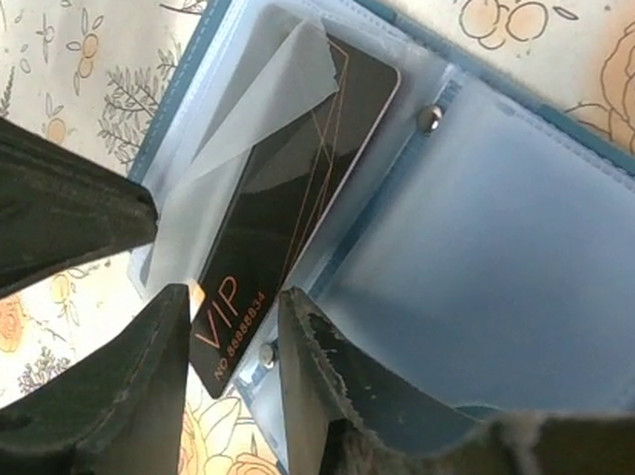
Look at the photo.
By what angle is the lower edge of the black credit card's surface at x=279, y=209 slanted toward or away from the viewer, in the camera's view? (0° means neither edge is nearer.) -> 6 deg toward the viewer.
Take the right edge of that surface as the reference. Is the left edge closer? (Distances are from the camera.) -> No.
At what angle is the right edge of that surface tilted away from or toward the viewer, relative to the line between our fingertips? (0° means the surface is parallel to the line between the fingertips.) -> 39 deg toward the viewer.
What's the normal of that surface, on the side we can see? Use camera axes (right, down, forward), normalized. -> (-0.54, -0.05, -0.84)
